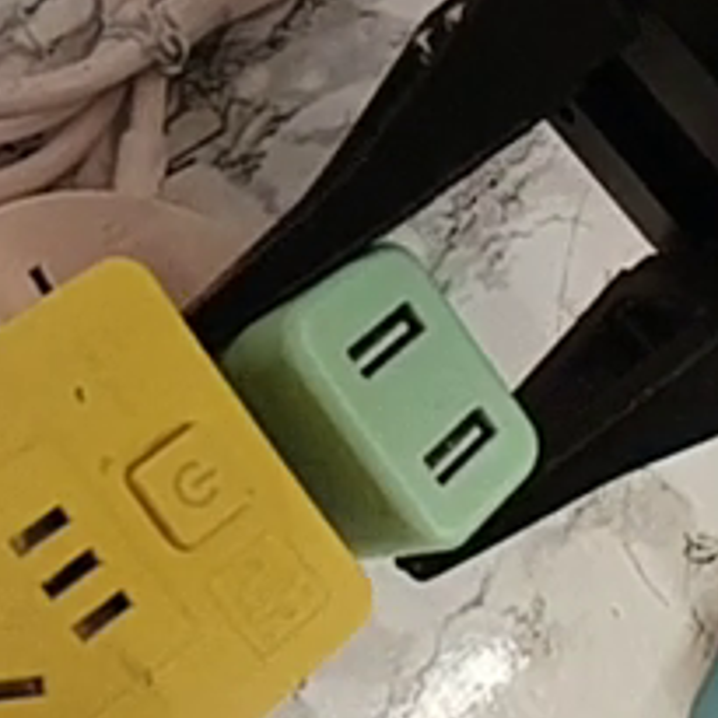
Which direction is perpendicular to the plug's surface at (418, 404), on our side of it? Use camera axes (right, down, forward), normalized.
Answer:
(0.49, -0.16, -0.86)
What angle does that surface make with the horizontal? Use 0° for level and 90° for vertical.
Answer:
2°
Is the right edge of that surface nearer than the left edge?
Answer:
No
